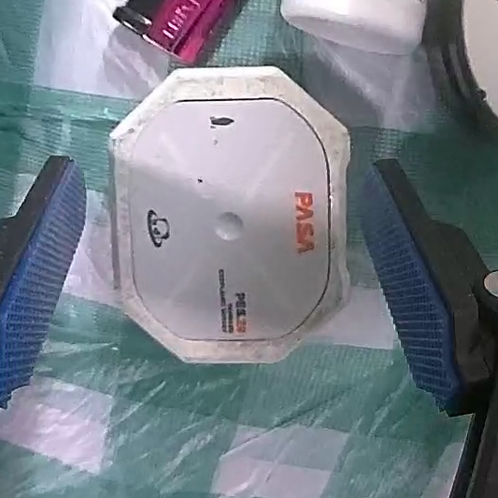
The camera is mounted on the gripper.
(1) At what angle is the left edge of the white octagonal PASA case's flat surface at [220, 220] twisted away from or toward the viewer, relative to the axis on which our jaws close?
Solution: 3° away from the viewer
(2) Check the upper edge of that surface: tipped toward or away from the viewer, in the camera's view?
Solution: toward the viewer
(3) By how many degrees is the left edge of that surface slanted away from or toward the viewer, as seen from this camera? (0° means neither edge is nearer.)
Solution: 3° away from the viewer
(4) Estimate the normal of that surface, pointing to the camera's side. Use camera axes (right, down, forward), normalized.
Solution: (-0.01, 0.26, -0.97)
